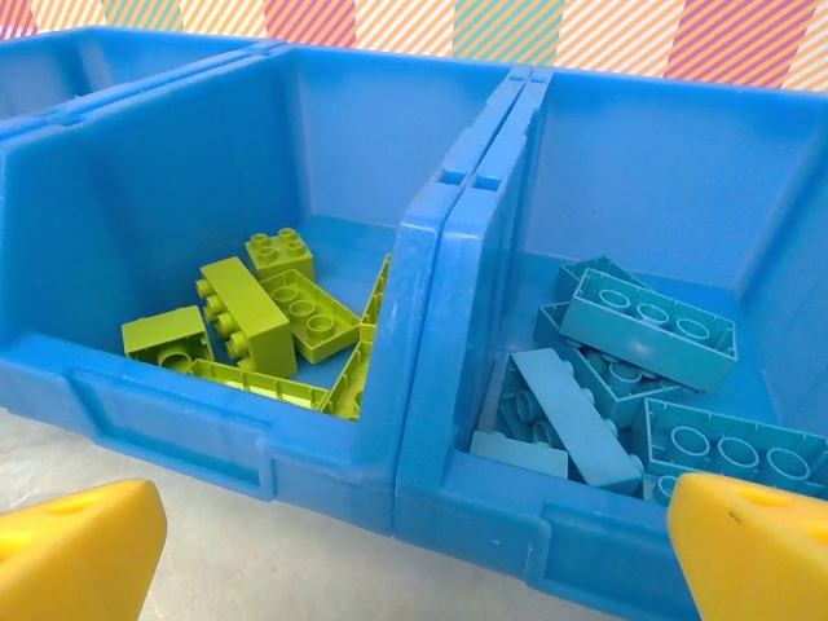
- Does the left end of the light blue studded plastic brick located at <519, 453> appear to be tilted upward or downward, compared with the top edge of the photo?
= upward
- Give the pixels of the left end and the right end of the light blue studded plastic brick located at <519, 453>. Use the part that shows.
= <471, 440> and <569, 466>
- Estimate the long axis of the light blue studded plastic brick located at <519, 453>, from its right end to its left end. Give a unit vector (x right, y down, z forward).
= [-0.96, -0.21, 0.16]
